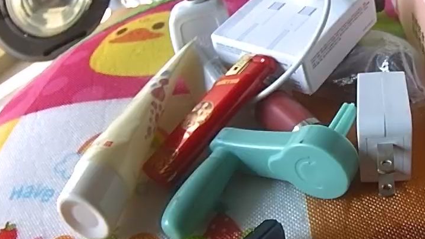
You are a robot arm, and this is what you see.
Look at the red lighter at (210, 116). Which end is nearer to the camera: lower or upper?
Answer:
The lower end.
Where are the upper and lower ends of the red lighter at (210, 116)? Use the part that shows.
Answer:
(269, 53) and (153, 181)
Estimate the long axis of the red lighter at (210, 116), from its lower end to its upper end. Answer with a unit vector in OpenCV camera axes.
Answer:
[0.65, -0.70, 0.28]
